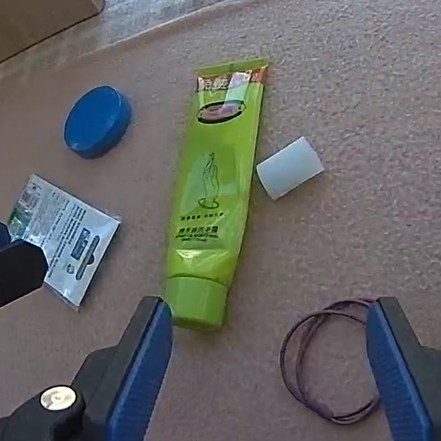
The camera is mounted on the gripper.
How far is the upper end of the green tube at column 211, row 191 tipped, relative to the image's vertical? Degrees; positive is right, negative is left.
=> 9
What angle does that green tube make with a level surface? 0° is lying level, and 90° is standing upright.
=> 7°.
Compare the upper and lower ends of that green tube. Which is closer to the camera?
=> Lower.
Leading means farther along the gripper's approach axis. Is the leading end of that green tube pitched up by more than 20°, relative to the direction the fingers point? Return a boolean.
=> True
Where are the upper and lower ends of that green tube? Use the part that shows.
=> column 235, row 55 and column 191, row 328
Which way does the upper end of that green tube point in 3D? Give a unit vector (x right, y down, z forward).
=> (0.13, -0.89, 0.43)
